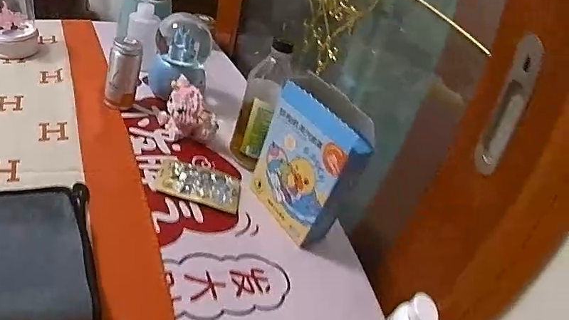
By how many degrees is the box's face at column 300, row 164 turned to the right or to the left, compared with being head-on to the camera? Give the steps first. Normal (right, down, forward): x=-0.65, y=0.17, z=-0.74
Result: left by 40 deg
